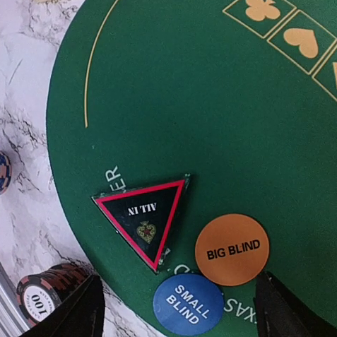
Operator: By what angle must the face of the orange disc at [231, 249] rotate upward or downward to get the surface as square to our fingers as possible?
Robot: turn it down by 35°
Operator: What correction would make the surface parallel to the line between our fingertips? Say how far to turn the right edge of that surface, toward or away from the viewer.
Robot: turn it away from the viewer by 6°
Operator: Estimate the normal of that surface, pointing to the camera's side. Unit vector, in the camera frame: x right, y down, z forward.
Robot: [-0.15, -0.14, -0.98]
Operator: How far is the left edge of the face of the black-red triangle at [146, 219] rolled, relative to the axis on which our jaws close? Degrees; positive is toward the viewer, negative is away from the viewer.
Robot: -6
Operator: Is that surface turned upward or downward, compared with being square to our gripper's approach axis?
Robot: up
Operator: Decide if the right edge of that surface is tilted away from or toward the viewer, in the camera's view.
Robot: toward
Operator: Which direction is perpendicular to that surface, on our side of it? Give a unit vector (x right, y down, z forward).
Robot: [-0.15, -0.11, -0.98]
